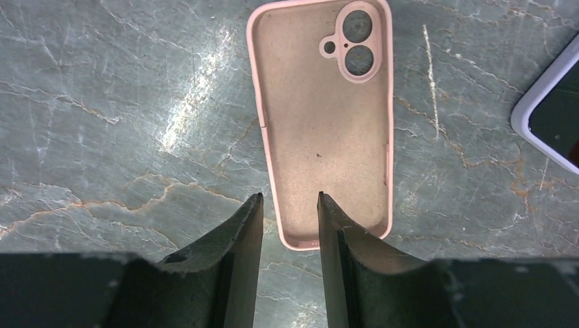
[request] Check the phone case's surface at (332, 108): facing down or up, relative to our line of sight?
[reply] down
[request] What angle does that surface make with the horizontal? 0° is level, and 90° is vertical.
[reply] 0 deg
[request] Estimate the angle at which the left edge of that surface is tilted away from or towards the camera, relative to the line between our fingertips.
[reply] towards by 2 deg
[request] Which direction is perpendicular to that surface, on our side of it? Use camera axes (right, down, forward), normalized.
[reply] (0.03, 0.37, -0.93)
